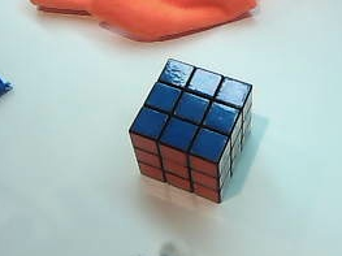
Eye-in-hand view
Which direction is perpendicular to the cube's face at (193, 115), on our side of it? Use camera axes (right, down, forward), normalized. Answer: x=-0.10, y=-0.47, z=-0.88
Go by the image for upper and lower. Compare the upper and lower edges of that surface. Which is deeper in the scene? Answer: the upper edge
